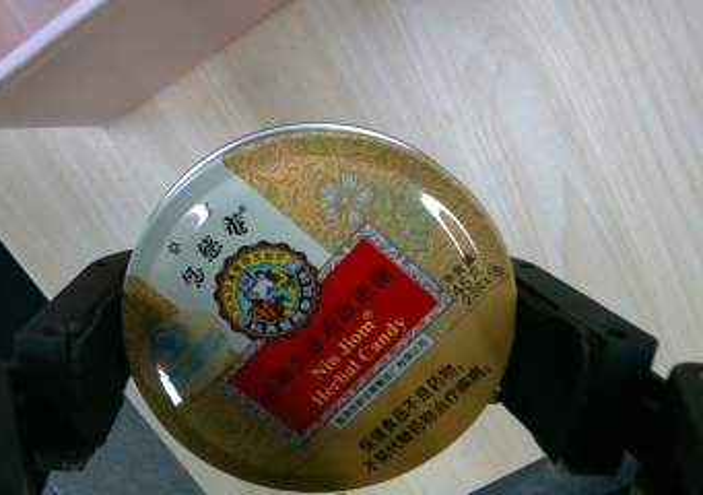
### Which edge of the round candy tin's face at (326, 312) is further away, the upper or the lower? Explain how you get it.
Normal (right, down, forward): [0.17, 0.25, -0.95]
Result: Lower

